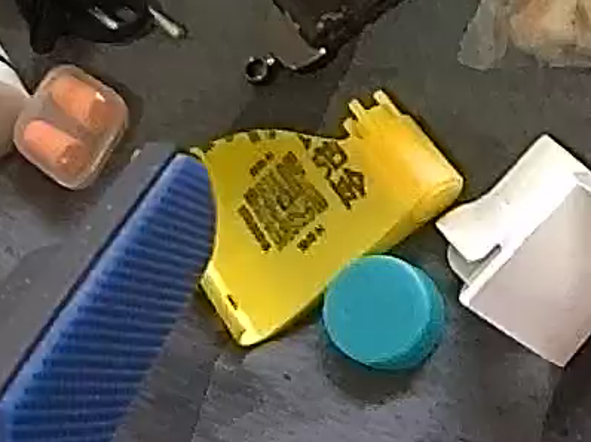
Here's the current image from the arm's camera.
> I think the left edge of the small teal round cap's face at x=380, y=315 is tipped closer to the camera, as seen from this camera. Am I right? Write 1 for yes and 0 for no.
0
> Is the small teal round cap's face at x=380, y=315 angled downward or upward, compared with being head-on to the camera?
Upward
